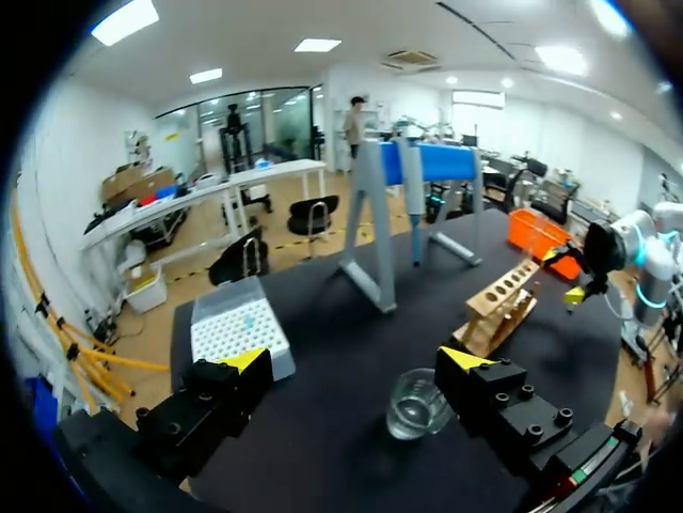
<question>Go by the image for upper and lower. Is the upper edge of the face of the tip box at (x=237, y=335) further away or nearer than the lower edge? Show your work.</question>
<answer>Normal (right, down, forward): (0.00, -0.85, -0.52)
Result: Further away</answer>
